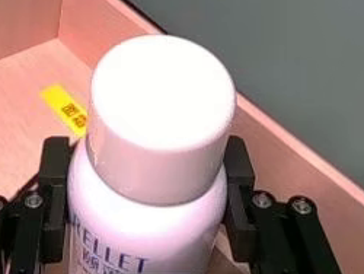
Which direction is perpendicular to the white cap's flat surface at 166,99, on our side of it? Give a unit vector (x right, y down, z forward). (0.12, -0.64, -0.76)
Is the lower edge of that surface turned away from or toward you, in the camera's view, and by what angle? 44° toward me
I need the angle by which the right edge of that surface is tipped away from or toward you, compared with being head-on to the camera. 8° away from me
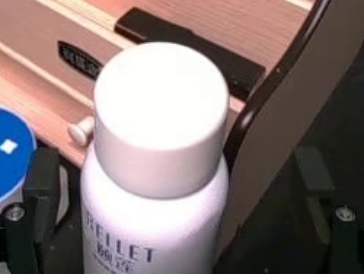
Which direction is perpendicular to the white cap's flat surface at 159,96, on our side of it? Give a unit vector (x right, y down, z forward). (0.04, -0.48, -0.88)
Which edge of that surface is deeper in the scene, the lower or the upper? the upper edge
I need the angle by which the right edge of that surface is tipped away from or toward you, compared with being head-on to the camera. 1° away from me
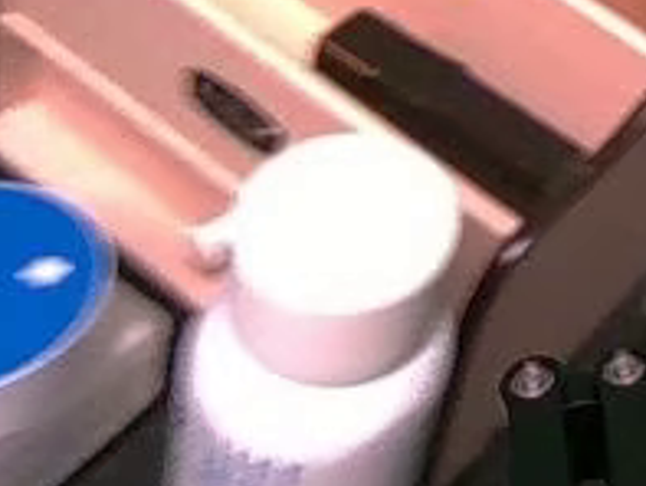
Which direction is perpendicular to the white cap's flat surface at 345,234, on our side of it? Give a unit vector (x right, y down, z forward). (0.01, -0.46, -0.89)
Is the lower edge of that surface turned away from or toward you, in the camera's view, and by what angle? 28° toward me
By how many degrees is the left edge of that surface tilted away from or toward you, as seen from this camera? 2° toward me
